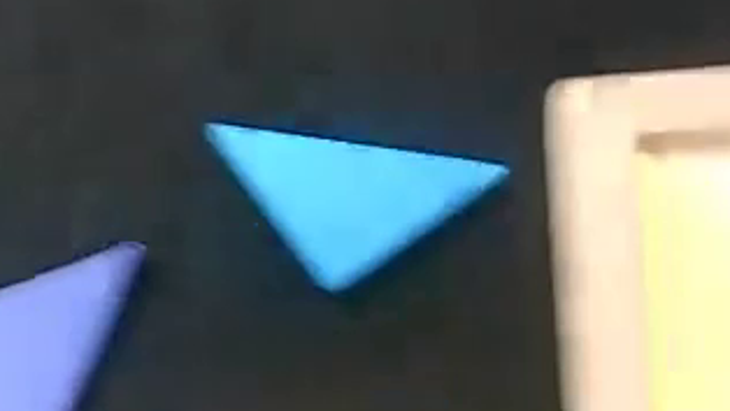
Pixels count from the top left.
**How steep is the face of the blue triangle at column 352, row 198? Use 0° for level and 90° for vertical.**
2 degrees

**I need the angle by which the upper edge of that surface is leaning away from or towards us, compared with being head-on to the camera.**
away by 5 degrees

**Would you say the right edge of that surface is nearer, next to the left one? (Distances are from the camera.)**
no

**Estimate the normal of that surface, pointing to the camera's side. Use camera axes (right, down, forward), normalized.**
(0.18, -0.07, -0.98)

